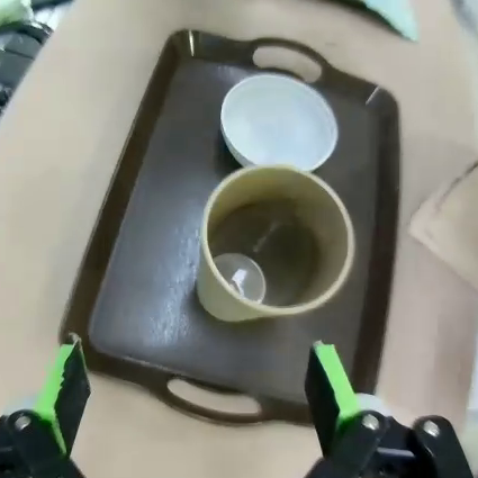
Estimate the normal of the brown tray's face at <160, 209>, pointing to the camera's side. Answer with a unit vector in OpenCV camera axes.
(0.19, -0.30, -0.93)
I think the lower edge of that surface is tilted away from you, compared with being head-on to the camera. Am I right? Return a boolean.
false
